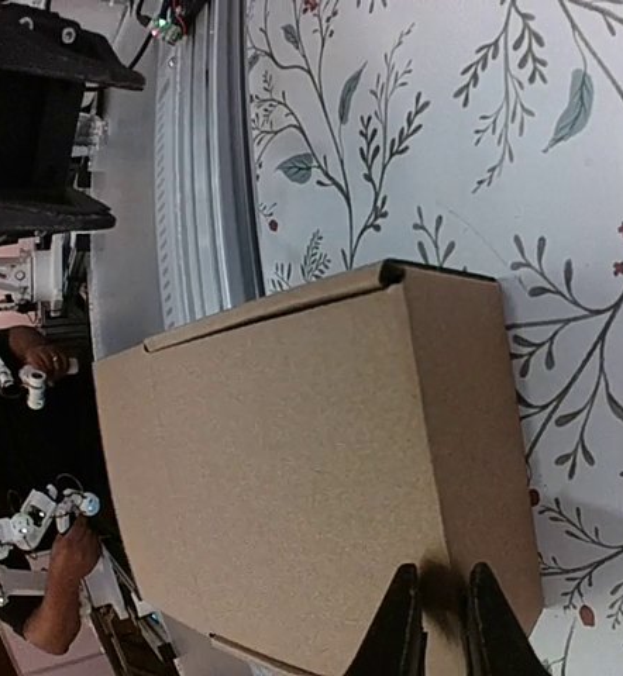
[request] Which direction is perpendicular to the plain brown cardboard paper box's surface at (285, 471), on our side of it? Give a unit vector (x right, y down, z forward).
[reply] [-0.68, 0.04, -0.73]
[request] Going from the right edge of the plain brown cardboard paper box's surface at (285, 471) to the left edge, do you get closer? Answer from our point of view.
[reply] nope
